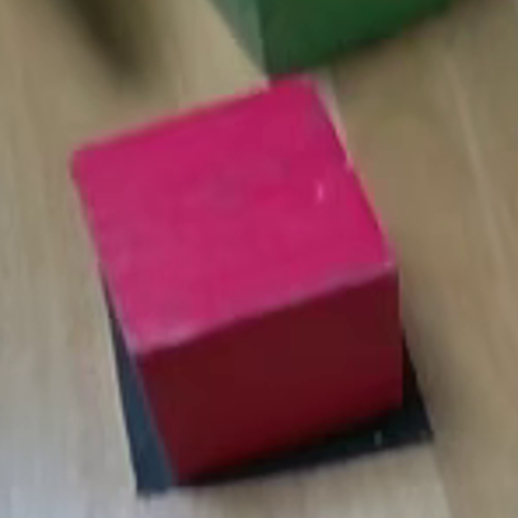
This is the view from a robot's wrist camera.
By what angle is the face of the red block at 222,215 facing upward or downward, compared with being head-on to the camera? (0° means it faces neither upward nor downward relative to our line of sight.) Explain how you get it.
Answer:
Normal (right, down, forward): x=-0.07, y=-0.57, z=-0.82
Result: 37° up.
